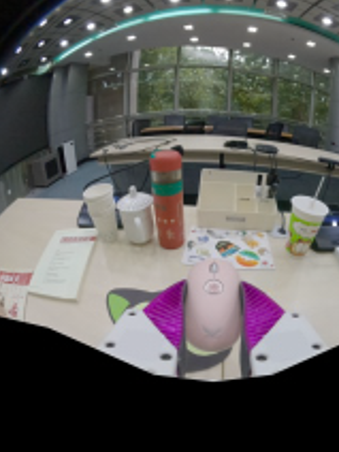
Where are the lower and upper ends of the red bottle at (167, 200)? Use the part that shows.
(172, 248) and (165, 151)
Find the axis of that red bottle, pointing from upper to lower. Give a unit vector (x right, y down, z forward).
(0.08, 0.85, 0.51)
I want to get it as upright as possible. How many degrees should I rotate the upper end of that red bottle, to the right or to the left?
turn it to the left by 1 deg
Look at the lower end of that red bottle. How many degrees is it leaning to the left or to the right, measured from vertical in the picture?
to the right by 4 deg
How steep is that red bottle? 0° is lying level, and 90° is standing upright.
86 deg
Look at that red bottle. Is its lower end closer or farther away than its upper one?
farther away
